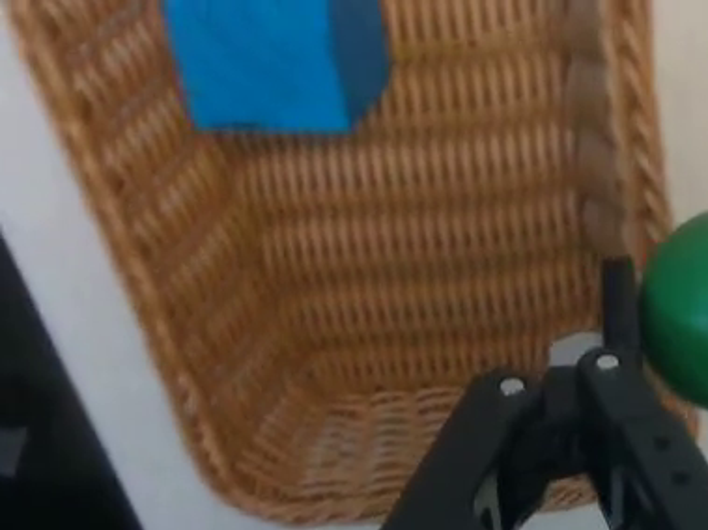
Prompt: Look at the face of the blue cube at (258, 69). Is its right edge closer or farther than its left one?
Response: Closer.

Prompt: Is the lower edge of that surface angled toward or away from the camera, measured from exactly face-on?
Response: Away.

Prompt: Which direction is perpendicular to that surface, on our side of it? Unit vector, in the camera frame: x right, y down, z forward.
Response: x=-0.29, y=0.46, z=-0.84

